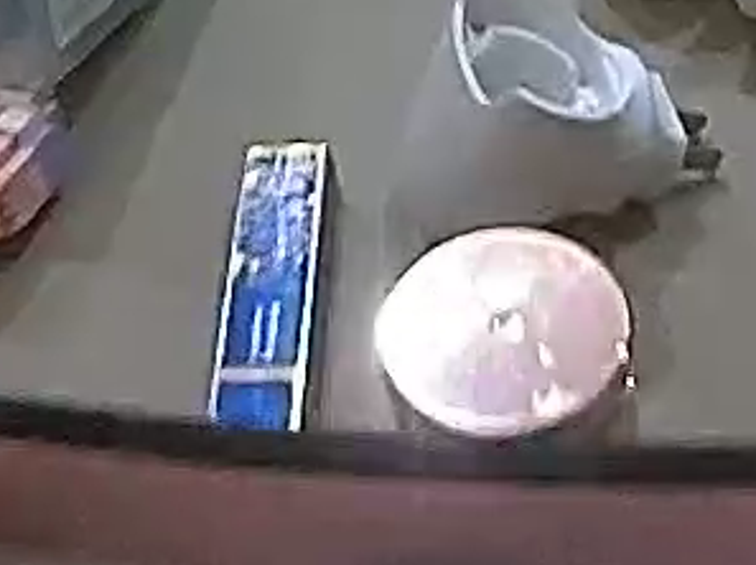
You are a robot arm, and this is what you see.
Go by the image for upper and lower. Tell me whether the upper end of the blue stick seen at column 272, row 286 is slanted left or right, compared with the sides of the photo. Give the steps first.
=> Ends: upper column 295, row 136; lower column 249, row 435
Result: Right
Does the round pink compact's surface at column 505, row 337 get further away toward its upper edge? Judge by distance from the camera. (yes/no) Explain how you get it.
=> Normal (right, down, forward): (-0.16, -0.56, -0.81)
Result: Yes
